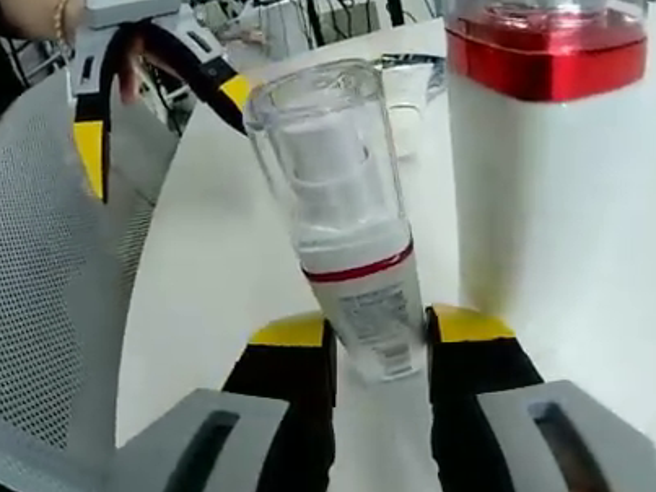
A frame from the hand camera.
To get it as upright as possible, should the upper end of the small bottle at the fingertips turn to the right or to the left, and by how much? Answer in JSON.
{"turn": "left", "degrees": 1}
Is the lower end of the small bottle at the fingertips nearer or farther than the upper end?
farther
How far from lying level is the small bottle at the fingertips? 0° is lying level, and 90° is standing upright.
82 degrees
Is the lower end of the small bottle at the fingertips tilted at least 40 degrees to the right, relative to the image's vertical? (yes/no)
no
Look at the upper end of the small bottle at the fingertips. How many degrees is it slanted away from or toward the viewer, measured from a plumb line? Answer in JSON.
{"direction": "away", "degrees": 8}
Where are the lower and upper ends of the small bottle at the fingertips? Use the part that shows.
(x=401, y=377) and (x=301, y=70)
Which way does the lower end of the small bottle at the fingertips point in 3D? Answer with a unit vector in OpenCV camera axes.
(0.28, 0.76, 0.59)
